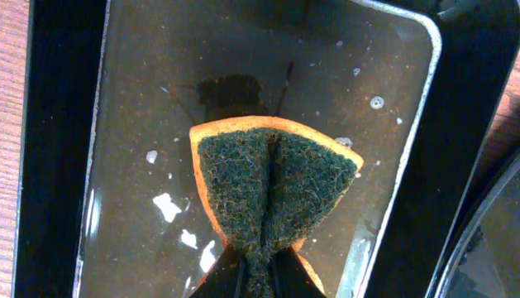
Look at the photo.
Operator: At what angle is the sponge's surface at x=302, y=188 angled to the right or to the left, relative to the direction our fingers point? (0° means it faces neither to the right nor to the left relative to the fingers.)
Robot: right by 6 degrees
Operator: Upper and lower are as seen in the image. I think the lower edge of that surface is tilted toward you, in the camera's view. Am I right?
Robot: yep
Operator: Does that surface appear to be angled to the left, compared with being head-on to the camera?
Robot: nope
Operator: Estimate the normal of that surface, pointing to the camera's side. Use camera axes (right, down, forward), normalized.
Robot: (0.09, -0.31, -0.95)
